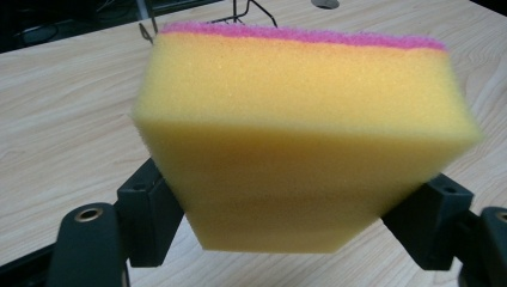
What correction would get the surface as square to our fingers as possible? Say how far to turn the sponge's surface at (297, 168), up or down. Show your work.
Normal (right, down, forward): (-0.03, 0.83, -0.56)
Fingers: (0.00, -0.30, 0.95)
Result: turn it up by 38°
